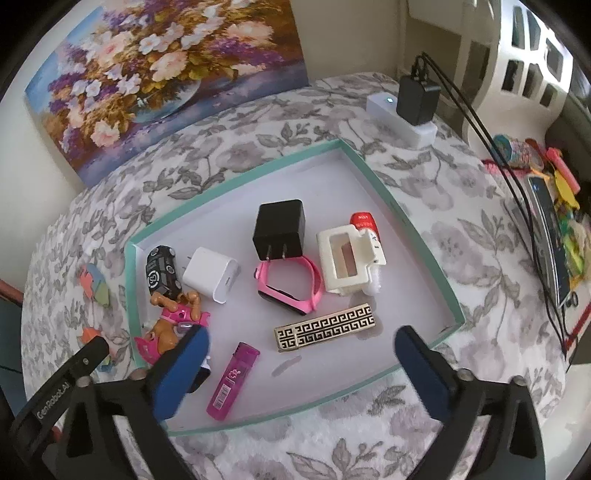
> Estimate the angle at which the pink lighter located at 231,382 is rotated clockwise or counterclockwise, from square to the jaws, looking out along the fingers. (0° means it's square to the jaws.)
30 deg clockwise.
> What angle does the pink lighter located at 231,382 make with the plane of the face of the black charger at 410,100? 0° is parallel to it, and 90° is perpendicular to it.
57 deg.
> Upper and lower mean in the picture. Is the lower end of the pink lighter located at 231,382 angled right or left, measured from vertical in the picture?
Left.
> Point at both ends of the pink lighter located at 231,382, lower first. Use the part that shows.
213,418 and 250,345
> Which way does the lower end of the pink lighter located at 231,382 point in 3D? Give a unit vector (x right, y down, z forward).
[-0.45, 0.83, -0.33]
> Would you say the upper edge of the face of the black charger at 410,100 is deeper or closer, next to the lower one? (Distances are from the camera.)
Closer.
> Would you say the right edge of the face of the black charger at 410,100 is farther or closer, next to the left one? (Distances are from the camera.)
Closer.
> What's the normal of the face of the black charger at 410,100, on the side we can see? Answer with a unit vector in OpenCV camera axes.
[-0.85, 0.52, -0.08]
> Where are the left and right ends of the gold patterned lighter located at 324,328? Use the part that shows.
276,342 and 372,313
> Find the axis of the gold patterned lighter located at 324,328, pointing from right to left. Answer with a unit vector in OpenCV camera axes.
[-0.96, 0.28, 0.00]
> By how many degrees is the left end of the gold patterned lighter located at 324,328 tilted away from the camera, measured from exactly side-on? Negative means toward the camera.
-1
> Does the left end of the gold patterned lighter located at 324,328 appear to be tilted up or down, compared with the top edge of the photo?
Down.
